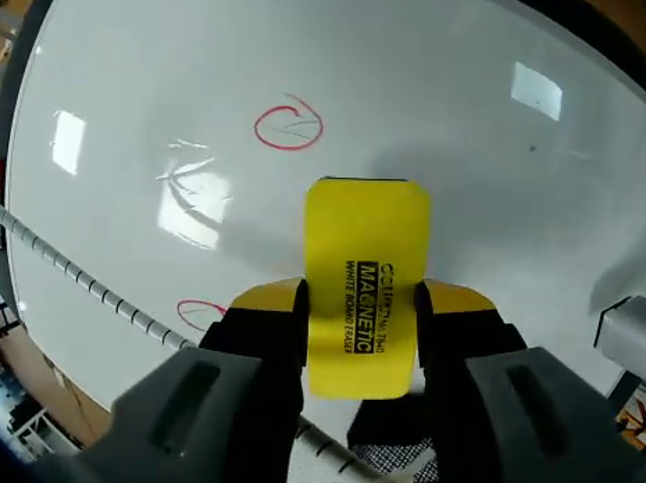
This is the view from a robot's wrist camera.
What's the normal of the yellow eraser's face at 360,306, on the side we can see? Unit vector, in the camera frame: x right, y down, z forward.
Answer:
x=-0.12, y=0.20, z=-0.97
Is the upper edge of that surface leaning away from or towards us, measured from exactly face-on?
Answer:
Towards.
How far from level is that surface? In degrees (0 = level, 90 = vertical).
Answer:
4 deg.
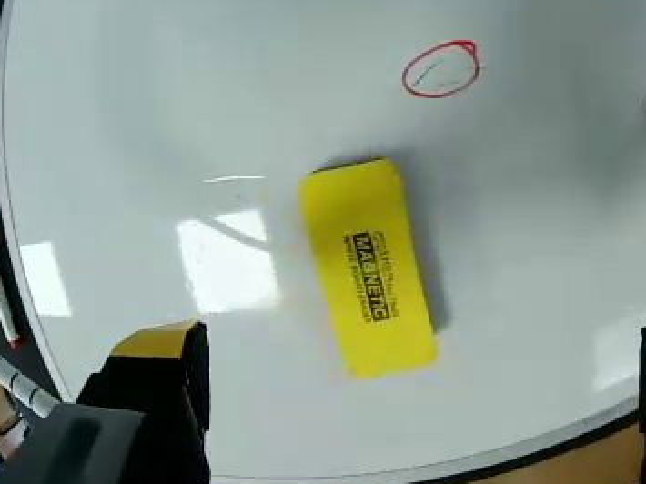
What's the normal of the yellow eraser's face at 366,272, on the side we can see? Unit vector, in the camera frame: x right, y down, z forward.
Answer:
x=-0.15, y=0.20, z=-0.97
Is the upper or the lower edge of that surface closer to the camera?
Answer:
Upper.
